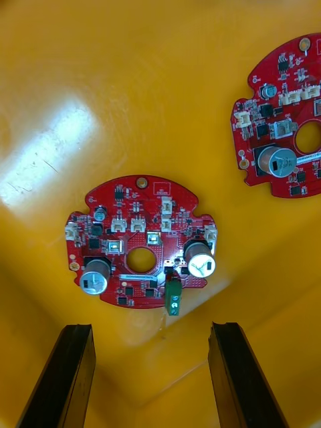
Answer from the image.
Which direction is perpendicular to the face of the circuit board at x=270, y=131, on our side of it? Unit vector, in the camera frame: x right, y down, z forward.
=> (0.10, 0.34, -0.94)
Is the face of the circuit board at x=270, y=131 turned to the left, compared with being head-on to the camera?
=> no
